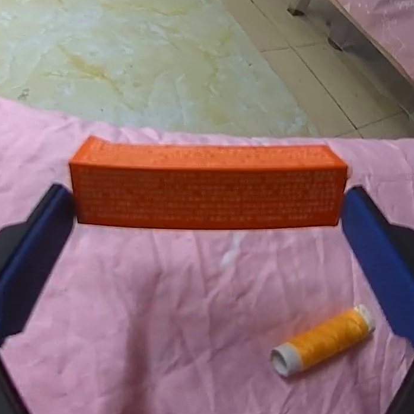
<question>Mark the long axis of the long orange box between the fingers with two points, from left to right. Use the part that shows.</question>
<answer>(67, 179) and (349, 189)</answer>
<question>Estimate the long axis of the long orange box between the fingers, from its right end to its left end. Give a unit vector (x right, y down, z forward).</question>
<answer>[-1.00, -0.03, -0.04]</answer>
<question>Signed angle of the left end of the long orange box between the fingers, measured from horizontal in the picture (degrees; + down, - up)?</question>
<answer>-2</answer>
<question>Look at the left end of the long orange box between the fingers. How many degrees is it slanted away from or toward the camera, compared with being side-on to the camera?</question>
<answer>3 degrees toward</answer>
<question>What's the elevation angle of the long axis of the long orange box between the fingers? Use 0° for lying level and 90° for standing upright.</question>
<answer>10 degrees</answer>
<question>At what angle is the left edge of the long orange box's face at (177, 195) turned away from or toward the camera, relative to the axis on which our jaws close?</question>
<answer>1 degree toward</answer>
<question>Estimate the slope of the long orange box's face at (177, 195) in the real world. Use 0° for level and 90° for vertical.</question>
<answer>56 degrees</answer>
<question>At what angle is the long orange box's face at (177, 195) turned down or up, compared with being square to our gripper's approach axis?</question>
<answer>3 degrees up</answer>
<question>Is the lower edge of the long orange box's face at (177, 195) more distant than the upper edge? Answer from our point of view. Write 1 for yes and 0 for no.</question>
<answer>1</answer>
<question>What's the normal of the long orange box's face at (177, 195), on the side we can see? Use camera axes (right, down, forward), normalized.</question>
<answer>[0.04, 0.49, -0.87]</answer>
